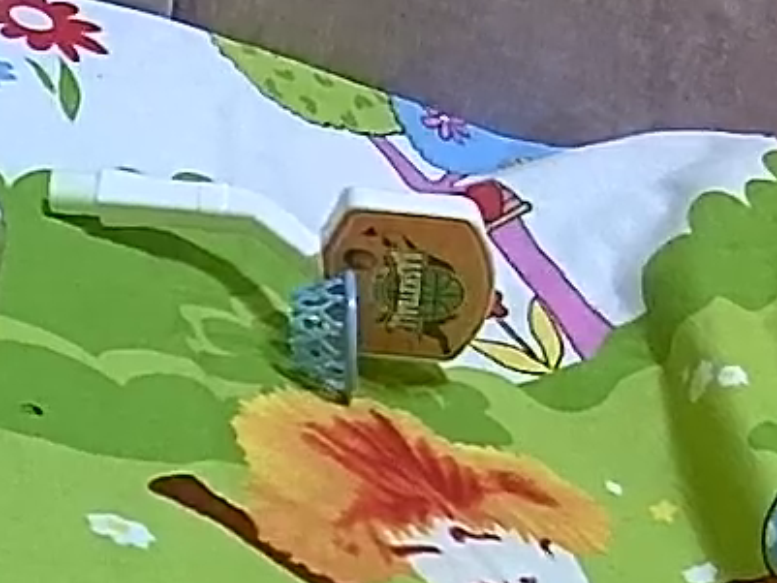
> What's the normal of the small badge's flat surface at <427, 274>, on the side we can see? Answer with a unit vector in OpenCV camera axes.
[0.15, 0.73, -0.66]
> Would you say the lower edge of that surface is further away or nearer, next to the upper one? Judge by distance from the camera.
Further away.
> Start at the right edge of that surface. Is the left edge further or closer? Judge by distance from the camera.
Closer.
